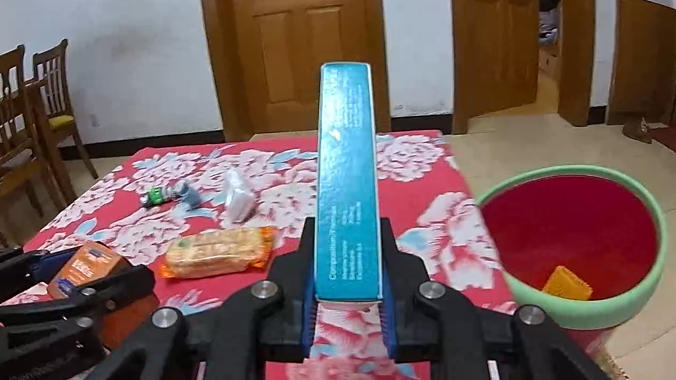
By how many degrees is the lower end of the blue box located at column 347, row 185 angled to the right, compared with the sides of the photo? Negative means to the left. 1
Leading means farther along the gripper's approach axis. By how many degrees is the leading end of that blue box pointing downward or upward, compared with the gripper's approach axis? Up by 44°
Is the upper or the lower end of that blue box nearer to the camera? Lower
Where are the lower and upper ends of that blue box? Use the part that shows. column 349, row 308 and column 345, row 62
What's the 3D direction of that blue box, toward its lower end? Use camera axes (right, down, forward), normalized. [0.00, 0.92, -0.40]
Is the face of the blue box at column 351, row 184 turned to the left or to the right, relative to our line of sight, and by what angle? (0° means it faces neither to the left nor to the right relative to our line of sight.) Left by 1°
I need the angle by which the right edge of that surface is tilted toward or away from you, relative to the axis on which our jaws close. Toward by 2°
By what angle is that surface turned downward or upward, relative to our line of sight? Up by 24°
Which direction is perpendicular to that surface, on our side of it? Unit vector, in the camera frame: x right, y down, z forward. [-0.05, -0.40, -0.92]
